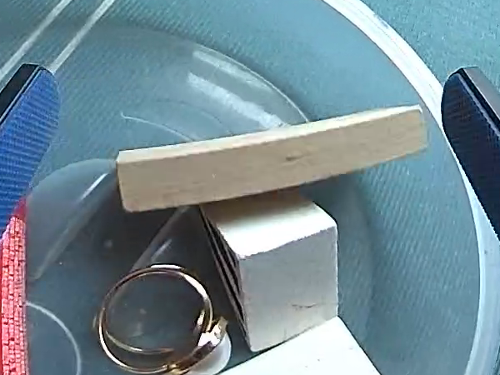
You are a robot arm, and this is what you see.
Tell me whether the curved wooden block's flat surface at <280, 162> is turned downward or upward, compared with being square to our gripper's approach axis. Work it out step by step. Normal (right, down, forward): [0.24, 0.24, -0.94]
Fingers: [-0.02, -0.70, 0.71]
Result: upward
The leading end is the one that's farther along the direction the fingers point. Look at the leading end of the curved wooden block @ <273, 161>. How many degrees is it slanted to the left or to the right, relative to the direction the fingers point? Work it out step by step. Ends: right <425, 124>; left <118, 182>
Axis, left to right (right, down, forward): [0.96, -0.18, 0.20]
Fingers: [-0.02, -0.70, 0.71]
Result: to the right by 75 degrees
